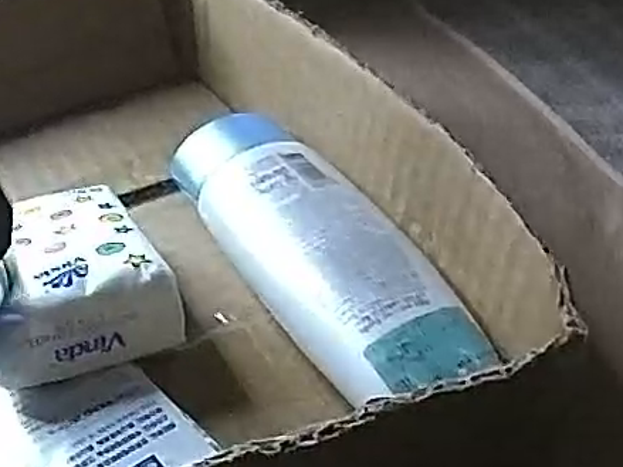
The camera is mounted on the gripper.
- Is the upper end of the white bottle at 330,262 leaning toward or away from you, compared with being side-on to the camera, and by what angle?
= 44° away
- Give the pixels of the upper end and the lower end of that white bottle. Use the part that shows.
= 195,129 and 455,404
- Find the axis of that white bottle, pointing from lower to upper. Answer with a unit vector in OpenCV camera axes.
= x=-0.50, y=-0.52, z=0.69
